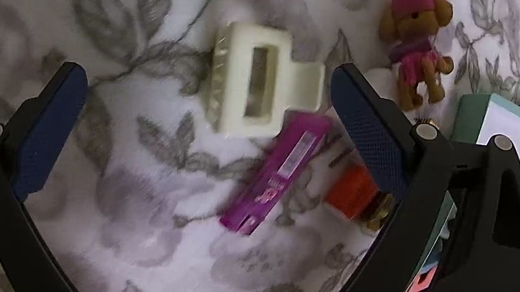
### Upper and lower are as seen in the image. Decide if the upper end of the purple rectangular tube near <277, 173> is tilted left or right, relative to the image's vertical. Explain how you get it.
Ends: upper <317, 111>; lower <232, 232>
Result: right

